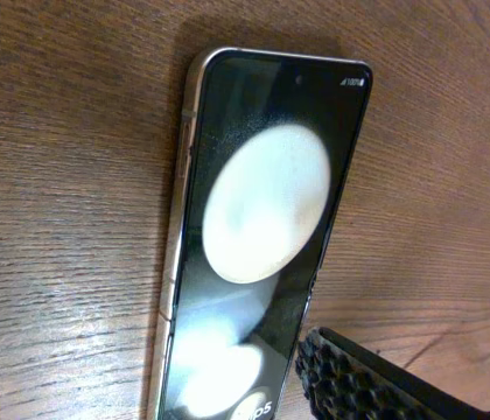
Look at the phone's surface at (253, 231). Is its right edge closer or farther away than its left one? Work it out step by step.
Normal (right, down, forward): x=0.64, y=0.37, z=-0.67
Result: Farther away.
